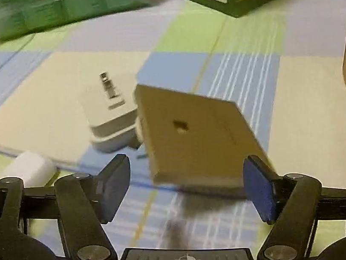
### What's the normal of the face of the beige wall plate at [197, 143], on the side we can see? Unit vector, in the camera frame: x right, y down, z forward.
(0.34, -0.71, -0.61)

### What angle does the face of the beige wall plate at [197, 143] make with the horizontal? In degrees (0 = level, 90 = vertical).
30°

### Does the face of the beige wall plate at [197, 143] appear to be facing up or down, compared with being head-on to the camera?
Up

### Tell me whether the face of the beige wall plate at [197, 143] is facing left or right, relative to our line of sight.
Right

